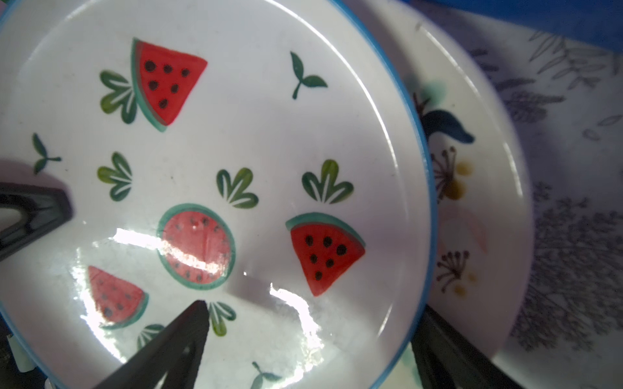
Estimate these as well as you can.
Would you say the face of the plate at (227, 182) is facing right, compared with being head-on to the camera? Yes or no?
No.
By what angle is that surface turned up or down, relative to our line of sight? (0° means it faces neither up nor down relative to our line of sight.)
Down by 8°.
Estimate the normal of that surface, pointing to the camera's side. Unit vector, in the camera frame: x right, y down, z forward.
x=-0.12, y=0.17, z=-0.98
